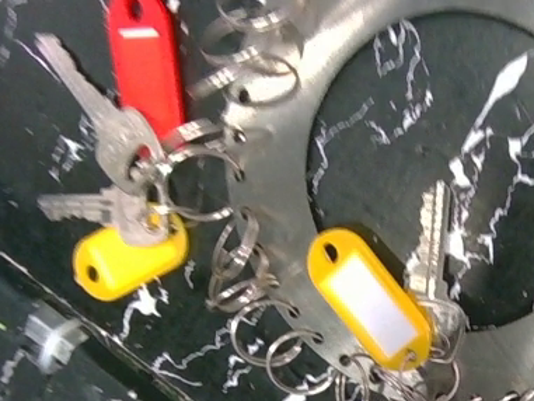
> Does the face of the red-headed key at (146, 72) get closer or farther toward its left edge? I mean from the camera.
Farther
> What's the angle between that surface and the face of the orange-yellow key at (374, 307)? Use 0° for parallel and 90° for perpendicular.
3 degrees
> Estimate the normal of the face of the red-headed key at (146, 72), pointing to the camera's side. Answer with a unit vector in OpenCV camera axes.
x=-0.52, y=0.08, z=-0.85
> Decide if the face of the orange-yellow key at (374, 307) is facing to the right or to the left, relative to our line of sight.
Left
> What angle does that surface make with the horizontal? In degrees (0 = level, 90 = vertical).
6 degrees
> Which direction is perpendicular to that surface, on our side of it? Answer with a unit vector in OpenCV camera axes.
x=-0.50, y=0.04, z=-0.87
